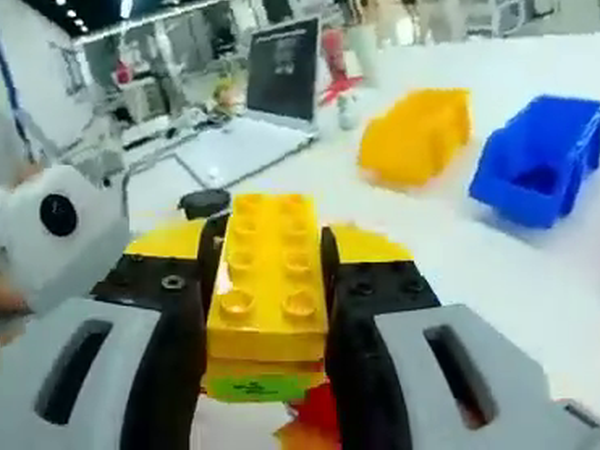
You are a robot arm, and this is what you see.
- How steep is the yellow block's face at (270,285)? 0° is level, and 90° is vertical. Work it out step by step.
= Normal (right, down, forward): x=0.06, y=-0.83, z=-0.55
Up: x=-0.25, y=-0.78, z=-0.57
Result: 18°
